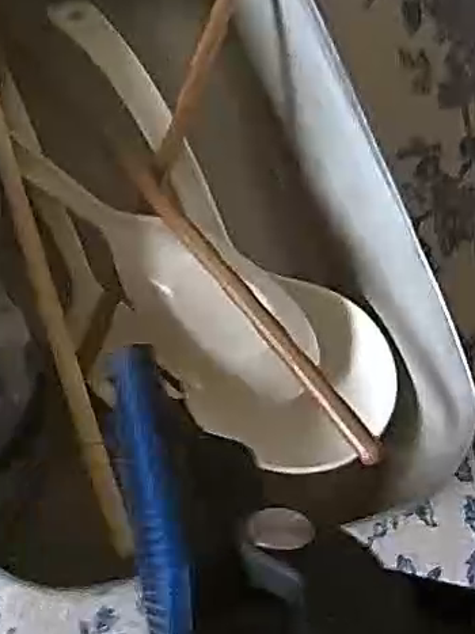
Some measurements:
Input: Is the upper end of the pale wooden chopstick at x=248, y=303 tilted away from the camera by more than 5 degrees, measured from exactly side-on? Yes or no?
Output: Yes.
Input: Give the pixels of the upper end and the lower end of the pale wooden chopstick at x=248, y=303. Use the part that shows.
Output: x=113, y=146 and x=380, y=461
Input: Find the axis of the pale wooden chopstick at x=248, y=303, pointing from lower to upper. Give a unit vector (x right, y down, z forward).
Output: x=-0.63, y=-0.74, z=0.25
